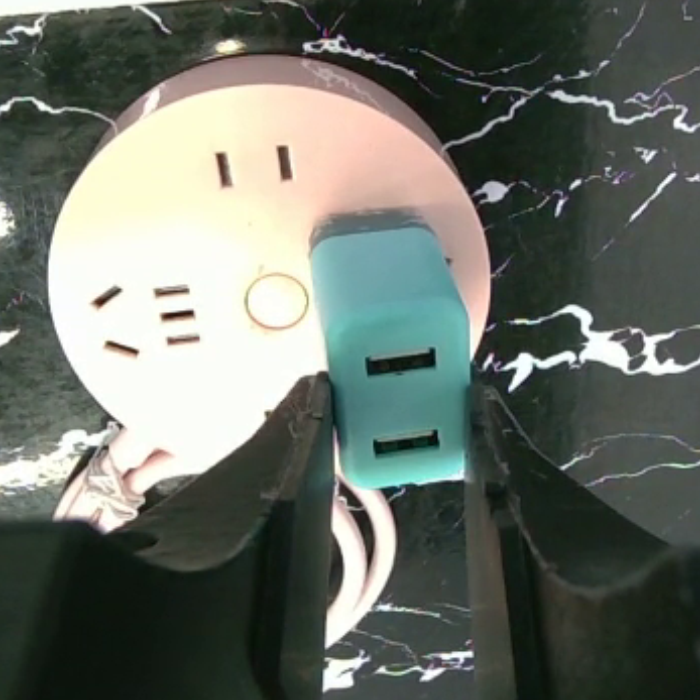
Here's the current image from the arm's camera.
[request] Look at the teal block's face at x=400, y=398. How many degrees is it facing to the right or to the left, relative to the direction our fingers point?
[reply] right by 9°
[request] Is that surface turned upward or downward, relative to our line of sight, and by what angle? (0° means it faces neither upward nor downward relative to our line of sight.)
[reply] down by 34°
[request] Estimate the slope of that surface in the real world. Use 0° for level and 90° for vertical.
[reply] 1°
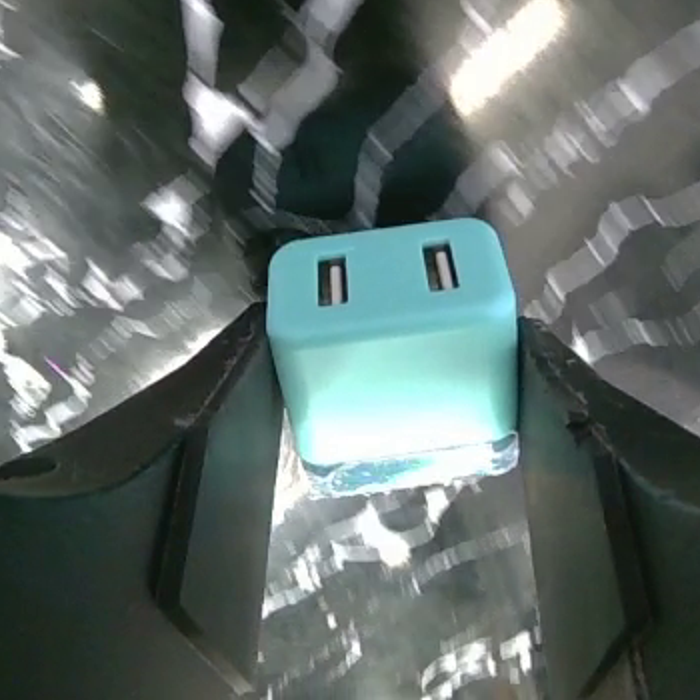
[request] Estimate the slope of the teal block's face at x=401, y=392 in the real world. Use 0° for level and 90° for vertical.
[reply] 13°
